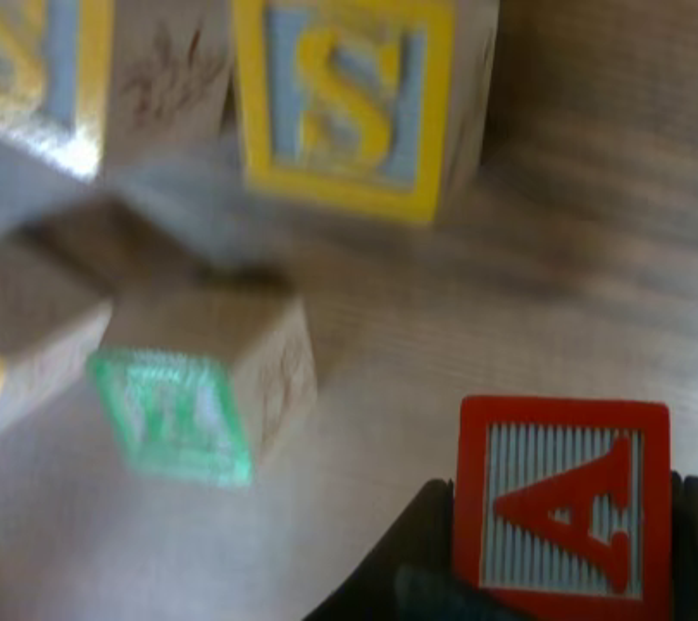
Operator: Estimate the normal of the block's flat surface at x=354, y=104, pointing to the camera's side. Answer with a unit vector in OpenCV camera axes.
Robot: [-0.39, 0.49, -0.78]
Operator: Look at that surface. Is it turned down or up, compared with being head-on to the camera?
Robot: down
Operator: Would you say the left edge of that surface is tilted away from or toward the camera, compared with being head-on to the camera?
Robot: away from the camera
